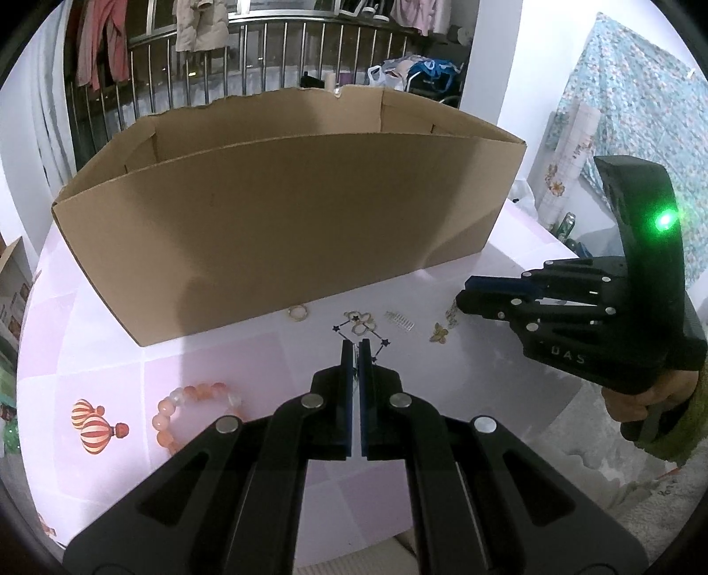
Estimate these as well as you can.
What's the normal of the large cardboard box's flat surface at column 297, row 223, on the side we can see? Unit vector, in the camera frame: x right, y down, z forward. (0.41, 0.71, -0.58)
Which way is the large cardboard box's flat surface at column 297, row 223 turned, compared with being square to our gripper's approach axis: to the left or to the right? to the right
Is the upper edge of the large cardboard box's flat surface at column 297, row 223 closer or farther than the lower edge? closer
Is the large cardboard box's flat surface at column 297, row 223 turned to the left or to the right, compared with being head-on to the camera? to the right
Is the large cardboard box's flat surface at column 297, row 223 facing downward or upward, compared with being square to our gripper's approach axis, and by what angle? downward by 34°
